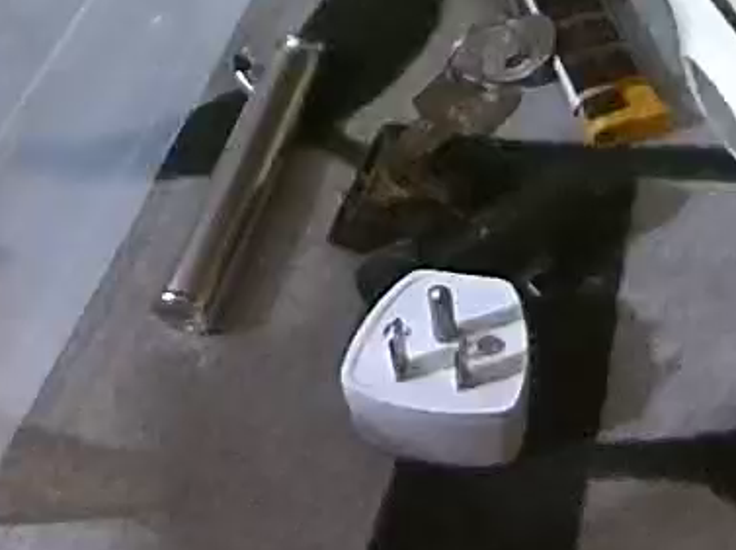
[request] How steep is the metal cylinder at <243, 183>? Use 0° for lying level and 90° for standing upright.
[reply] 0 degrees
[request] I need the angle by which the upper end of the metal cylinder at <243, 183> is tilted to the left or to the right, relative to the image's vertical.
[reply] Right by 23 degrees
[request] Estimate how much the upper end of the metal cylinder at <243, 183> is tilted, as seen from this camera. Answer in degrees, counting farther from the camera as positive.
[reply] 36
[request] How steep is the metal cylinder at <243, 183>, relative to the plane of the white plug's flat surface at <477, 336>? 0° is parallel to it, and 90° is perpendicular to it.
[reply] 1 degree
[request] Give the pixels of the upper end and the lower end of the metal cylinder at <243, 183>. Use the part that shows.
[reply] <304, 37> and <181, 327>
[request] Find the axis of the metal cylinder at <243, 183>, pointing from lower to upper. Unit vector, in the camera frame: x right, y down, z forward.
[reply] x=0.23, y=-0.81, z=0.54
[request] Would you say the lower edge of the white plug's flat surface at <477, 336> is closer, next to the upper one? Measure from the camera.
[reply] Yes
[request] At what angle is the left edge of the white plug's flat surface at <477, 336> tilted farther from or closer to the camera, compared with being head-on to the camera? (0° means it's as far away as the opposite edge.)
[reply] Farther by 3 degrees
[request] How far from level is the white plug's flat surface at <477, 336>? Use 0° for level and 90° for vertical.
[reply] 1 degree
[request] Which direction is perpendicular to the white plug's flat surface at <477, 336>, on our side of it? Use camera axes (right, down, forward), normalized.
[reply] x=-0.09, y=-0.59, z=-0.80
